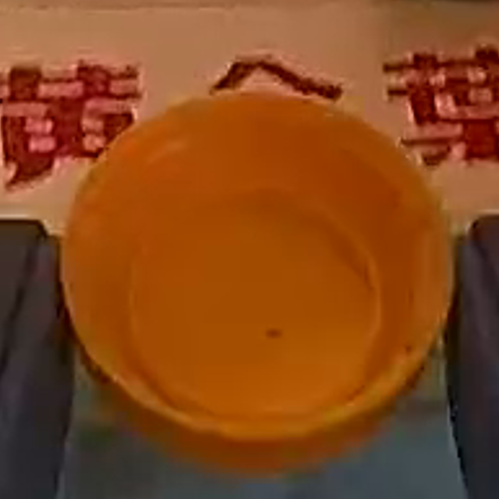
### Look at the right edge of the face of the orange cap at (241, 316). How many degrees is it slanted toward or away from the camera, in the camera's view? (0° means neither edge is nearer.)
Away from the camera by 2°.

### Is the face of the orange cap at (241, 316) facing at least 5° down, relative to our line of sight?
No.

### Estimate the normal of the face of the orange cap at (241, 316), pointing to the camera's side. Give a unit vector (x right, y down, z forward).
[0.03, -0.37, -0.93]

